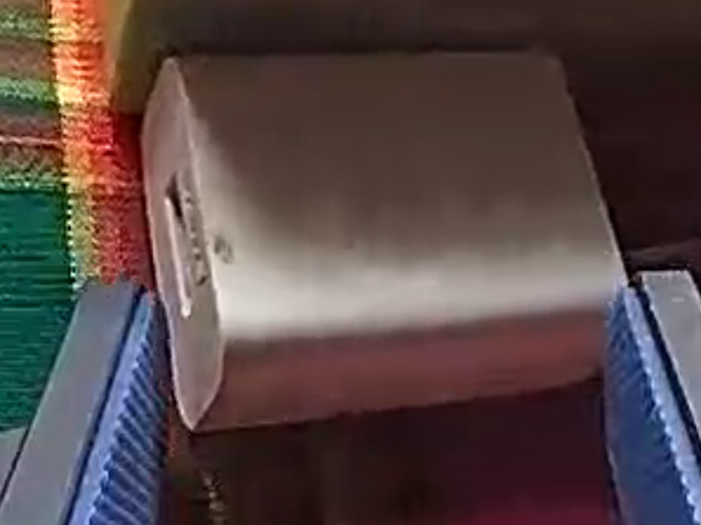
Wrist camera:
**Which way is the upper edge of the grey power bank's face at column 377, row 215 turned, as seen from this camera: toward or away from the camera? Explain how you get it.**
Normal (right, down, forward): (0.28, -0.41, -0.87)
Result: Away from the camera

